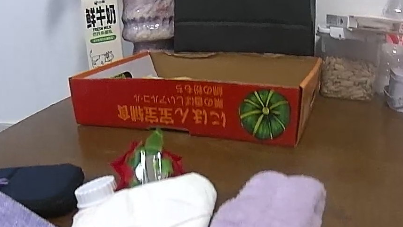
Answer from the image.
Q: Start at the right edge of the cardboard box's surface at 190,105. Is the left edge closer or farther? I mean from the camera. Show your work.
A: Normal (right, down, forward): x=-0.39, y=0.34, z=-0.86
Result: Farther
